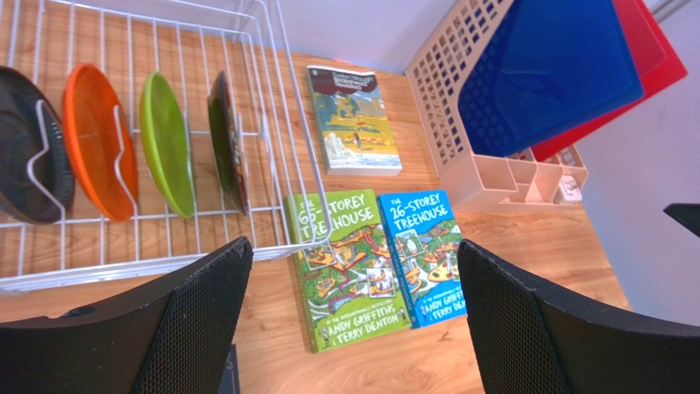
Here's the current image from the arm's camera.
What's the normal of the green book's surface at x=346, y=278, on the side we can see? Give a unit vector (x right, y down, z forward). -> x=0.40, y=-0.42, z=-0.81
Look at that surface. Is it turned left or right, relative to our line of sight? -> Right
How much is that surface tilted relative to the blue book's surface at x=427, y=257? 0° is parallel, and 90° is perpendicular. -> 1 degree
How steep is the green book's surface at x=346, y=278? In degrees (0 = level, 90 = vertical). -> 1 degree
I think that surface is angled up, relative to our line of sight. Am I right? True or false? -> True
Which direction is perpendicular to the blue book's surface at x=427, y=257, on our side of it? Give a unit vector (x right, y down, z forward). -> x=0.40, y=-0.43, z=-0.81
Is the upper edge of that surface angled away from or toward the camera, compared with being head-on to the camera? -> Away from the camera
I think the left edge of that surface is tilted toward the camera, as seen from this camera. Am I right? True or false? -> True
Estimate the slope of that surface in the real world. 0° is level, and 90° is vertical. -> 2 degrees
